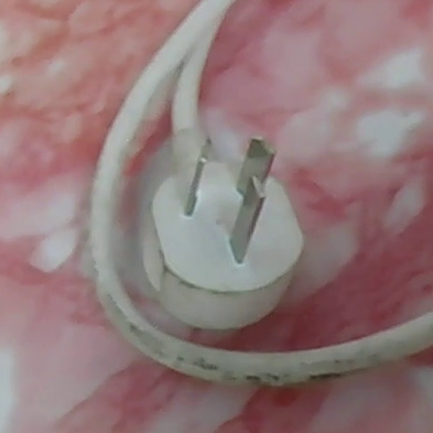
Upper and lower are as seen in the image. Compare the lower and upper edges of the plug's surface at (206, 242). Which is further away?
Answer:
upper
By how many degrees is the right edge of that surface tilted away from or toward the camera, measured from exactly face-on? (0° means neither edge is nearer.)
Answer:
4° away
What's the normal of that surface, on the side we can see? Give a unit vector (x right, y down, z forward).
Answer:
x=0.07, y=-0.62, z=-0.78
